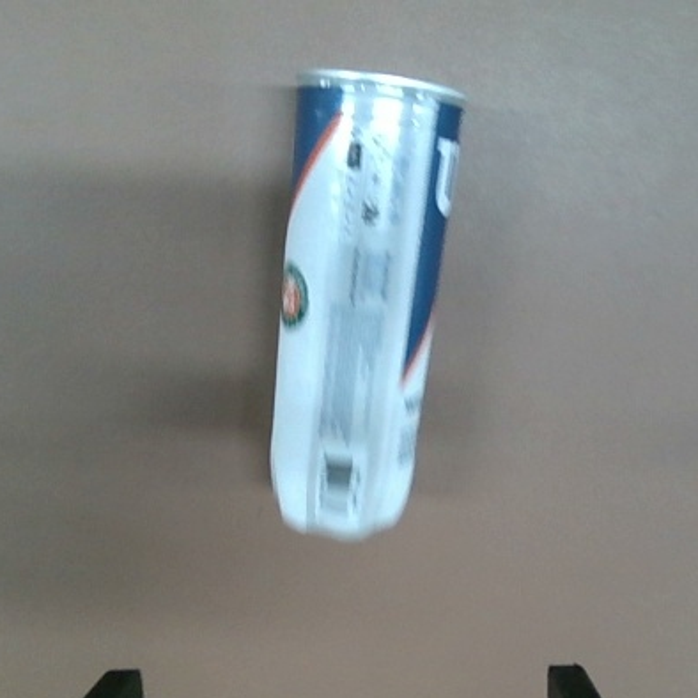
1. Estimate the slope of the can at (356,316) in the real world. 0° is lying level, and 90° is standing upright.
1 deg
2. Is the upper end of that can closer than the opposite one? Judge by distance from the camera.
Yes
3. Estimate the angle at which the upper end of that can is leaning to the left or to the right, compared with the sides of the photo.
Right by 6 deg
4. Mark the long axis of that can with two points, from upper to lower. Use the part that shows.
(383,74) and (331,537)
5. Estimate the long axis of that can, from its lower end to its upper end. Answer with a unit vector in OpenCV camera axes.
(0.11, -0.96, -0.25)
